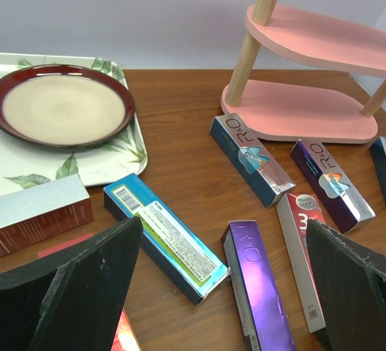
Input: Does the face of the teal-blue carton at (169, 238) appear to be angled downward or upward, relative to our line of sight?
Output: Up
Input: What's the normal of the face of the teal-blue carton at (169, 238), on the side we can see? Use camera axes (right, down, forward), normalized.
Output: x=0.18, y=-0.61, z=-0.77
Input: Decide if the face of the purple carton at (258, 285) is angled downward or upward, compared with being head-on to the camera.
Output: Up
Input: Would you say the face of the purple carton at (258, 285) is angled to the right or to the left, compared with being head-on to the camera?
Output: Right
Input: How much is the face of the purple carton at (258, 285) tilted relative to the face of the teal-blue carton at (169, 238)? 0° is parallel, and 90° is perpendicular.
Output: 1°
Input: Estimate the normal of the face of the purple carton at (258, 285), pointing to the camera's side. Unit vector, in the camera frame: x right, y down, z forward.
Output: x=0.15, y=-0.61, z=-0.78
